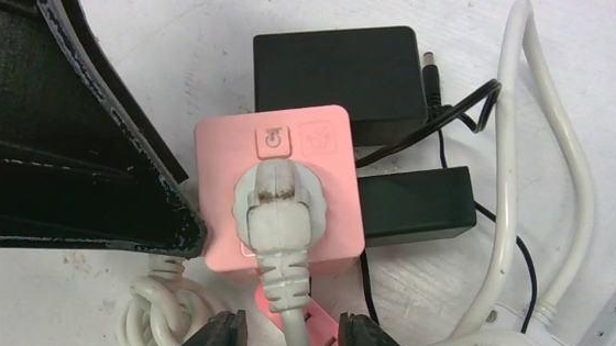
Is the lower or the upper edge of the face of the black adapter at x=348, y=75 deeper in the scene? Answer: Upper
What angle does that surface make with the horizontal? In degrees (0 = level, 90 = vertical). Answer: 8 deg
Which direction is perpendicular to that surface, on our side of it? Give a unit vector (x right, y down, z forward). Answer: (-0.09, -0.39, -0.92)
